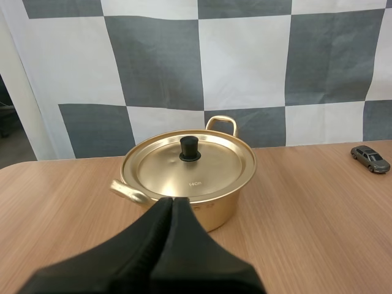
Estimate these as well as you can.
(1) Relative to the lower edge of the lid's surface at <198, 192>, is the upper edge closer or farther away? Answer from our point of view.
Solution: Farther away
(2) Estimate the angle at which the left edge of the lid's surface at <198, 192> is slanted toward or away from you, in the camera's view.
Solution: 7 degrees away from me
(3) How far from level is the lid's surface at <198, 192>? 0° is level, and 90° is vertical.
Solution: 1 degree
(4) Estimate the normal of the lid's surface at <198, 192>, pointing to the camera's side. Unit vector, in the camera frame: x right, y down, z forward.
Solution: (-0.08, -0.88, -0.47)
